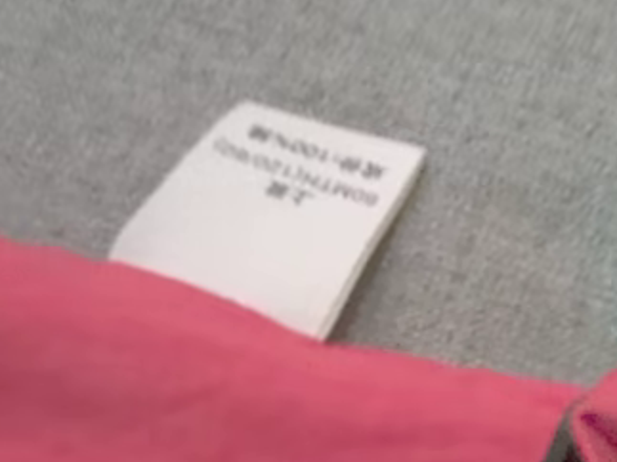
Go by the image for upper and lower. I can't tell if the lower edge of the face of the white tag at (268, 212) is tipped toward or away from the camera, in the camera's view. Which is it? Toward the camera.
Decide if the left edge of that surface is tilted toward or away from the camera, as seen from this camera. Away from the camera.
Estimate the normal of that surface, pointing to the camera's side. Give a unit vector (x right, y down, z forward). [-0.17, -0.56, -0.81]
